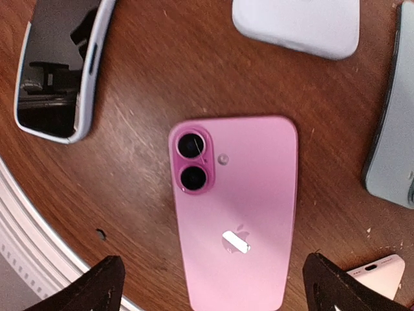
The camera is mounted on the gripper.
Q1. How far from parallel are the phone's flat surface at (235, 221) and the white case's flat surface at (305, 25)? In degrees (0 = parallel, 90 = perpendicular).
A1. 1°.

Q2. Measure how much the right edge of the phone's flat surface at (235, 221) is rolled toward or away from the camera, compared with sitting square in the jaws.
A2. Toward by 5°.

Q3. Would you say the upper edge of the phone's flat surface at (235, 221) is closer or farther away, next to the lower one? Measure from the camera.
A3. Closer.

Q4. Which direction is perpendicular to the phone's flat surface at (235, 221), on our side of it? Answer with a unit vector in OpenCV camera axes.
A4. [-0.11, 0.20, -0.97]

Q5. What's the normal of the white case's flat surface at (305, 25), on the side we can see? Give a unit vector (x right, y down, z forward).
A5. [-0.12, 0.21, -0.97]

